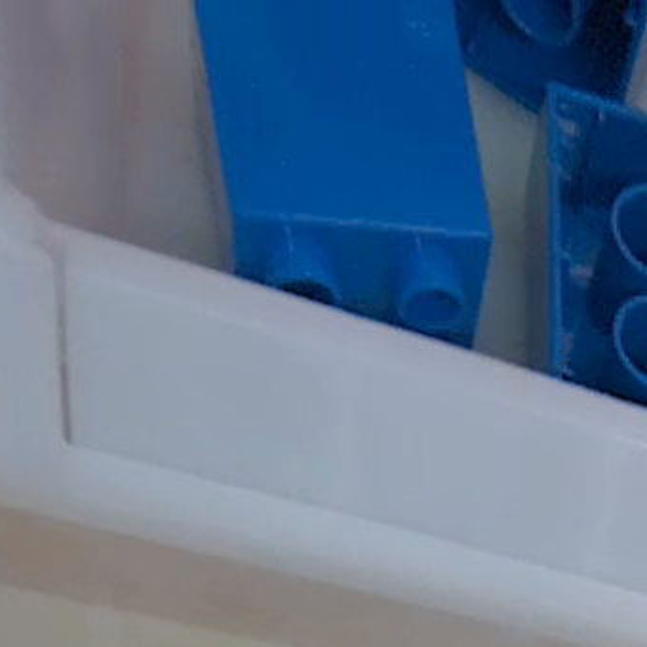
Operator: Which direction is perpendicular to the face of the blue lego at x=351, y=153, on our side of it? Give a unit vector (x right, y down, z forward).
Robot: x=0.04, y=-0.56, z=-0.83
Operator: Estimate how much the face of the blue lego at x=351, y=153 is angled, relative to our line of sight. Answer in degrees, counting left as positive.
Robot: -6
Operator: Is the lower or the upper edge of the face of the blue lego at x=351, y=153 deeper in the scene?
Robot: the upper edge
